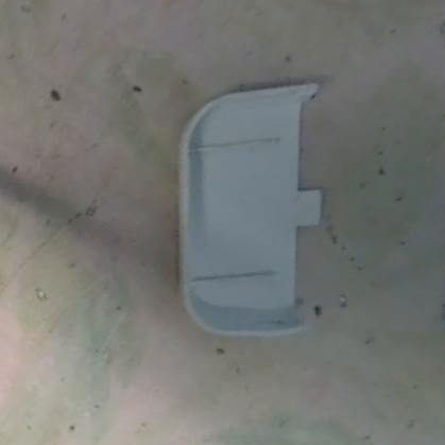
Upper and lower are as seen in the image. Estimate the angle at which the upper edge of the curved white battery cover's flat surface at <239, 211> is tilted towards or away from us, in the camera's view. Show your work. Normal (right, down, forward): [0.38, 0.11, -0.92]
Result: Towards us by 6 degrees
